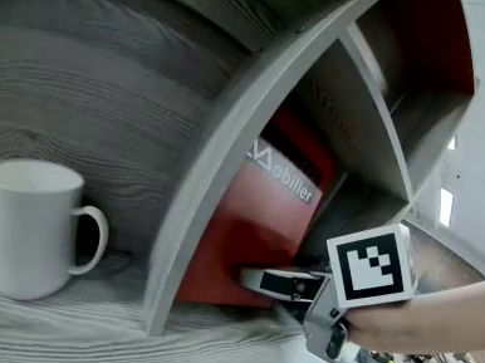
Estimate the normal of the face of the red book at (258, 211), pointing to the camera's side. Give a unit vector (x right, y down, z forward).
x=0.44, y=0.01, z=-0.90
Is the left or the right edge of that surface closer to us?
left
